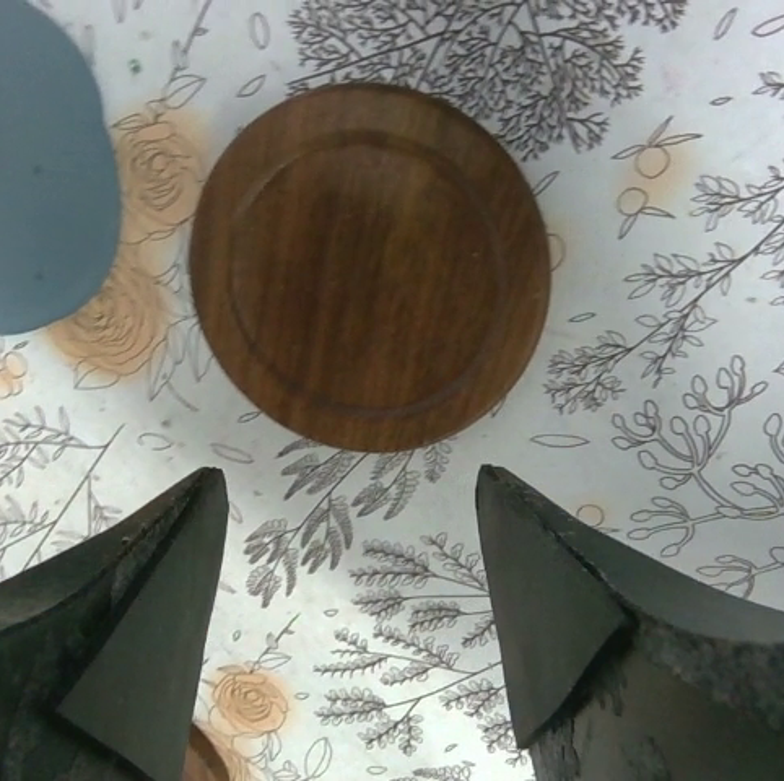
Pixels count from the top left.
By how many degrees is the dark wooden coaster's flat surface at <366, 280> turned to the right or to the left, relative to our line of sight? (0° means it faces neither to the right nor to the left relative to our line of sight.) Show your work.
Normal (right, down, forward): x=-0.20, y=0.34, z=-0.92
Result: Left by 14°.
